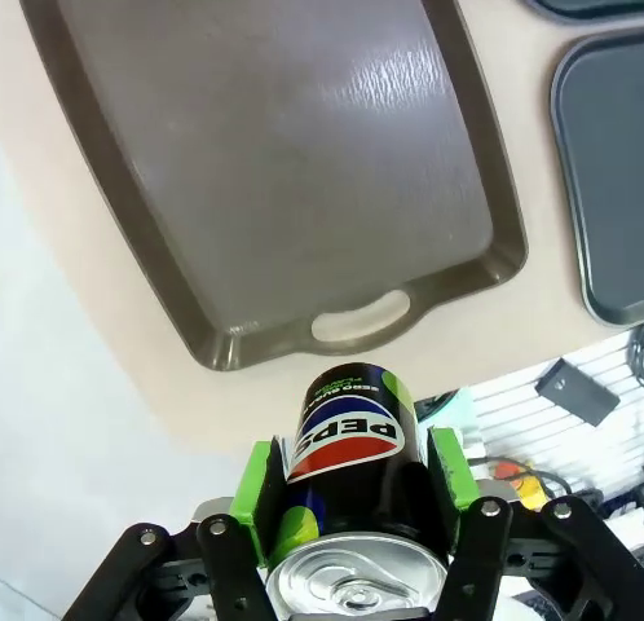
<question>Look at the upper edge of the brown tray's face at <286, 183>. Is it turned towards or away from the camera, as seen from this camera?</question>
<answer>Towards the camera.</answer>
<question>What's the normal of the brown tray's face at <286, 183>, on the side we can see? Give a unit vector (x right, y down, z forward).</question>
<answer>x=-0.02, y=0.48, z=-0.88</answer>
